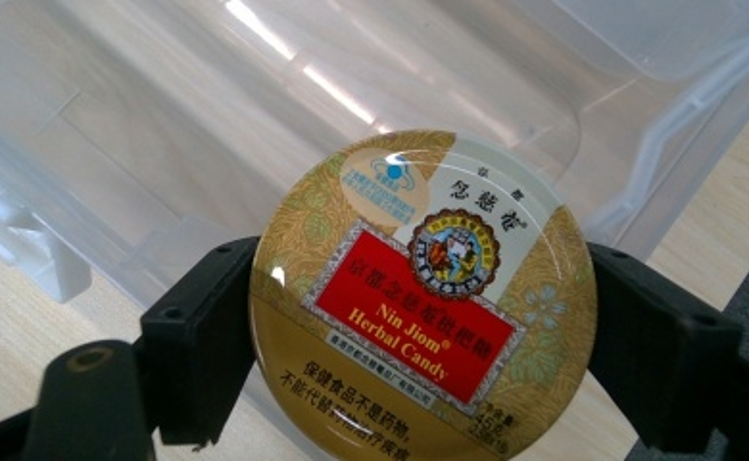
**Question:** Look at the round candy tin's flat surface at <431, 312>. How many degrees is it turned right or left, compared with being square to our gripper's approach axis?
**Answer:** Left by 3 deg.

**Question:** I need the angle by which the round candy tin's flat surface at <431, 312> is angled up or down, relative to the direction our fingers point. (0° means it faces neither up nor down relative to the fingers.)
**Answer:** Up by 19 deg.

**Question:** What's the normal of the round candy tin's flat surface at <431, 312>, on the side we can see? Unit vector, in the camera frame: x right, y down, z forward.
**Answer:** [-0.03, -0.03, -1.00]

